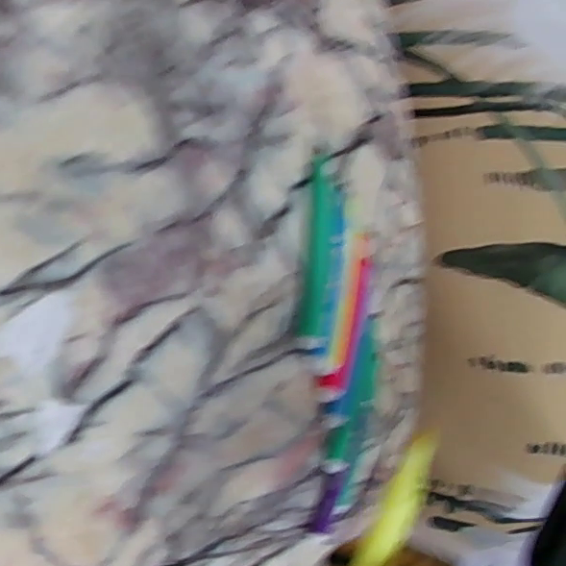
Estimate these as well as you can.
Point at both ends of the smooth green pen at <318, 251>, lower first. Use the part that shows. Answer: <307, 348> and <322, 155>
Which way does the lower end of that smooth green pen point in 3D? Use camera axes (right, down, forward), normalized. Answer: [-0.12, 0.98, -0.13]
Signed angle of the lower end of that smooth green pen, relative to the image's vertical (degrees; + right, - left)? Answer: -4
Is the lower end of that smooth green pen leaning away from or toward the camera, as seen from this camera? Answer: toward
